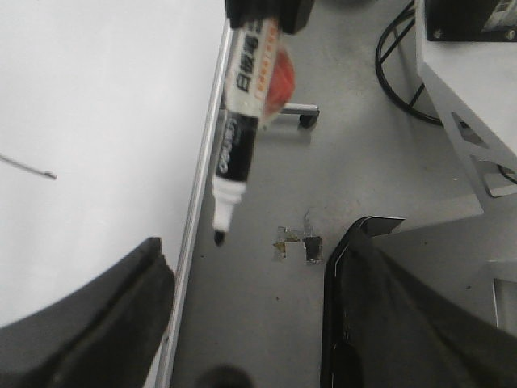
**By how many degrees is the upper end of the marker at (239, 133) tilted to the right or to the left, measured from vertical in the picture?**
11 degrees right.

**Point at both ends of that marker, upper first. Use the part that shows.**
(262, 15) and (216, 245)

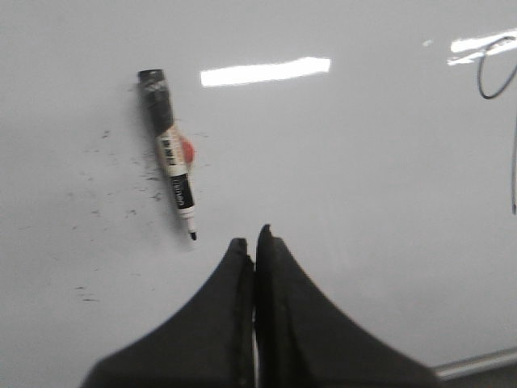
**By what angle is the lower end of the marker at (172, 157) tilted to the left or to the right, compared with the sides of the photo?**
15 degrees right.

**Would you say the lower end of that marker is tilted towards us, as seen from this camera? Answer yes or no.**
No.

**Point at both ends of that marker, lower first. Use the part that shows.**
(194, 240) and (149, 69)

